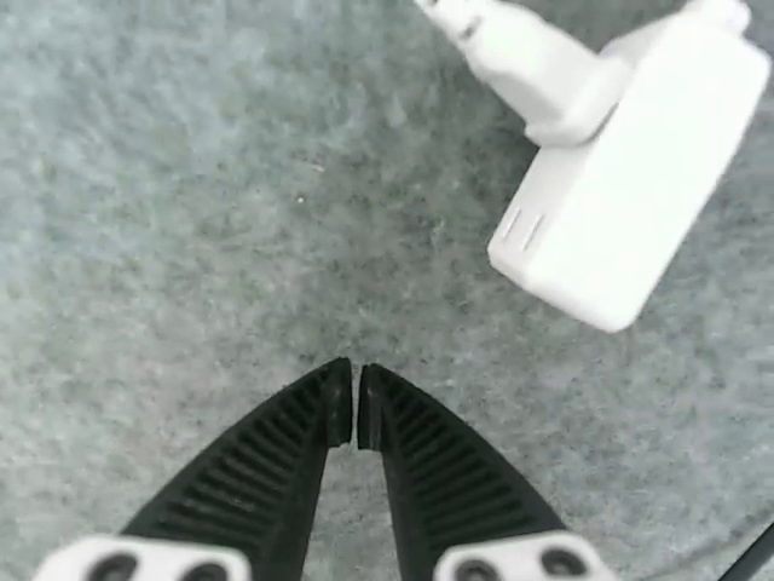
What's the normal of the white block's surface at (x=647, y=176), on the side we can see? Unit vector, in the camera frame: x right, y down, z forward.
x=0.03, y=0.19, z=-0.98
